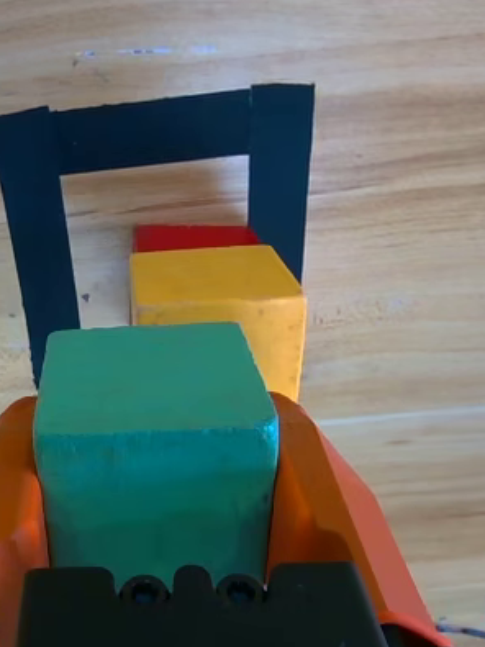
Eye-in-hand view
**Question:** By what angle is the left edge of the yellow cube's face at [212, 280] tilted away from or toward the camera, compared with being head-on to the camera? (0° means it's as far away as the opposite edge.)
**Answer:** 0 degrees

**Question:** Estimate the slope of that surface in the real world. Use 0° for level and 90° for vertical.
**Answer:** 89 degrees

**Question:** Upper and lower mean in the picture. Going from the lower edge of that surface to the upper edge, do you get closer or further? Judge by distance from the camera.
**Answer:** Further

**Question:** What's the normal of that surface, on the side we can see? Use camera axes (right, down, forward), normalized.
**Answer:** (0.03, -0.89, -0.45)

